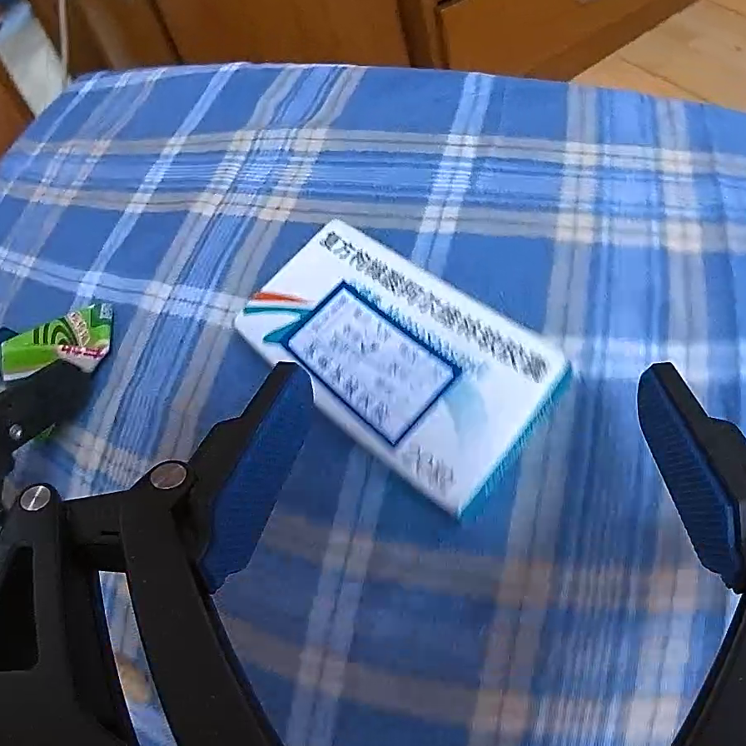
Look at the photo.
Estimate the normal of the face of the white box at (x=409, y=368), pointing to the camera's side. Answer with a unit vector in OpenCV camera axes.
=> [-0.26, -0.39, -0.88]
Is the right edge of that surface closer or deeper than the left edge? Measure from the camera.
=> Closer.
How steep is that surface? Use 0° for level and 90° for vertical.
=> 1 deg.
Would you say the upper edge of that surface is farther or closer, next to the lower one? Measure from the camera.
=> Farther.
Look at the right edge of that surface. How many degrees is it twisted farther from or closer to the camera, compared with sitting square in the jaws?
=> Closer to the camera by 5 deg.
